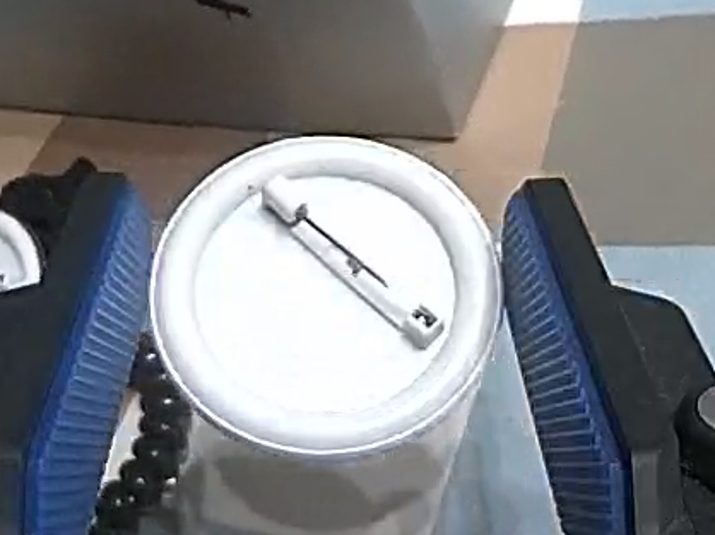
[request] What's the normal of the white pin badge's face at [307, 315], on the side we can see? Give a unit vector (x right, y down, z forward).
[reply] (0.01, -0.37, -0.93)
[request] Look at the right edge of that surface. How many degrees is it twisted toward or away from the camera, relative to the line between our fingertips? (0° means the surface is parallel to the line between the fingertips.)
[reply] Toward the camera by 1°.
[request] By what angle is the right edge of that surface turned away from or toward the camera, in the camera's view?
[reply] Toward the camera by 2°.
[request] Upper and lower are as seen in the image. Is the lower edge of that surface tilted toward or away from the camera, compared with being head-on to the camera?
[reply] Toward the camera.
